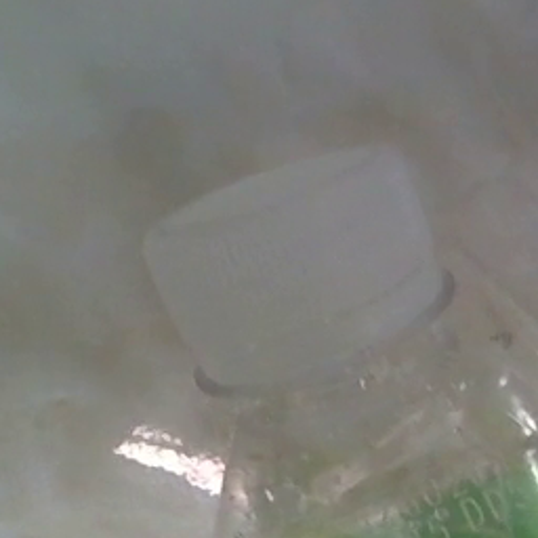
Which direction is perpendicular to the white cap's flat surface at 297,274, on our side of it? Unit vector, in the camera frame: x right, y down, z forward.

x=0.03, y=0.21, z=-0.98

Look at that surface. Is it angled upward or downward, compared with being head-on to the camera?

downward

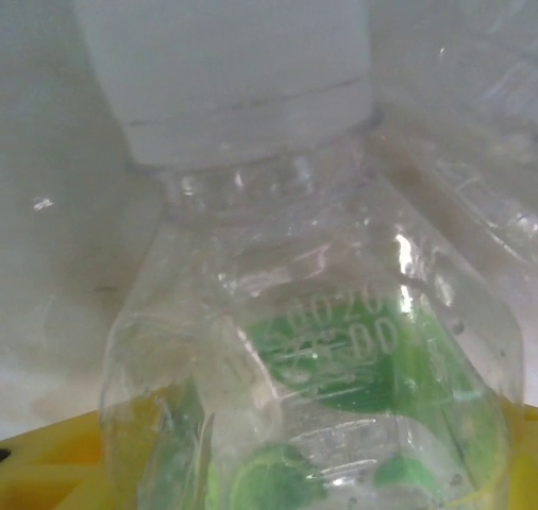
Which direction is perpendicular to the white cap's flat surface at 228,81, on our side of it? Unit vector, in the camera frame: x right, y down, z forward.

x=0.04, y=0.38, z=-0.92

